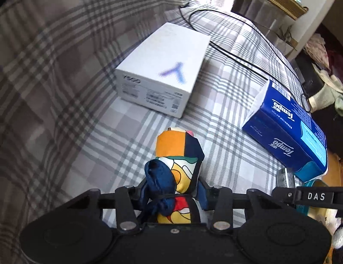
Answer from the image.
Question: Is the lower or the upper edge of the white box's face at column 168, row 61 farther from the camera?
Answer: The upper edge

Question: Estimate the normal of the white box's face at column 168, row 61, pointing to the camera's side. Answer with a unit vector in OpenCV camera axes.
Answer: (0.19, -0.48, -0.86)

